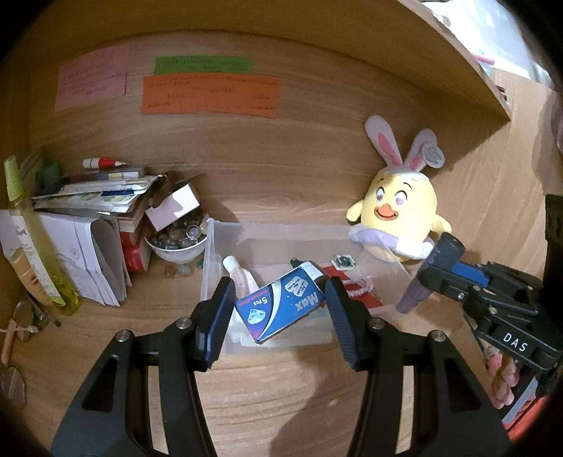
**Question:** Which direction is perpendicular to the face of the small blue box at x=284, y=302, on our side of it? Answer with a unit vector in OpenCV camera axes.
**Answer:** (0.05, -0.56, -0.83)

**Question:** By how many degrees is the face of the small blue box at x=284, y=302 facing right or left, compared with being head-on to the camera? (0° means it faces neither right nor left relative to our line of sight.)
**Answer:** 4 degrees right

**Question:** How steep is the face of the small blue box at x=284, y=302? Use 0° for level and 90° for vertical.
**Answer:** 23 degrees

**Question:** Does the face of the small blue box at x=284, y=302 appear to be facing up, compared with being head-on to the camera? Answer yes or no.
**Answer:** Yes

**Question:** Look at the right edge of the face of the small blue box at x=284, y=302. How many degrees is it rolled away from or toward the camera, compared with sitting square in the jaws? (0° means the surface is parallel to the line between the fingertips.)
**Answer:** 2 degrees away

